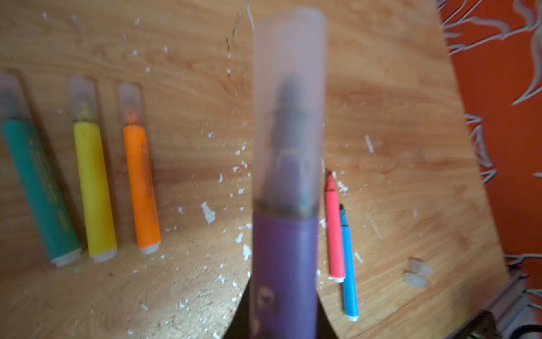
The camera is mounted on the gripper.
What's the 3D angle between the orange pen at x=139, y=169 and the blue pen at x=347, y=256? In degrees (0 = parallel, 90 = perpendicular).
13 deg
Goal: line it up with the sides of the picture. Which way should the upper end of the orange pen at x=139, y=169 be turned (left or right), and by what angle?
Turn it right by 7 deg
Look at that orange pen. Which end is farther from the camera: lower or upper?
The upper end
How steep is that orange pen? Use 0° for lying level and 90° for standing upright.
1 deg
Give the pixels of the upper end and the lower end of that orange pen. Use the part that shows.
x=128, y=82 and x=149, y=253
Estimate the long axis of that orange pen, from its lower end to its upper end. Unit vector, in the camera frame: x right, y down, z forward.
(-0.21, -0.97, 0.09)
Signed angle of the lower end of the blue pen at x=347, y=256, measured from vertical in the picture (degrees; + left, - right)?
-4
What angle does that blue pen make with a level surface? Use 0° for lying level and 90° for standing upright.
0 deg
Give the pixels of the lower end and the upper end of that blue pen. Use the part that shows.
x=352, y=321 and x=343, y=204
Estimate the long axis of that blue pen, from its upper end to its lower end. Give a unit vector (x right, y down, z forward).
(0.00, 0.98, -0.18)
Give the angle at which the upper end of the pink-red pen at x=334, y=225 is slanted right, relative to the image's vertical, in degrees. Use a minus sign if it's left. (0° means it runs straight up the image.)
-5
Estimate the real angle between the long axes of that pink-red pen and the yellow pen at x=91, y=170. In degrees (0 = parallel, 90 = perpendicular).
14 deg
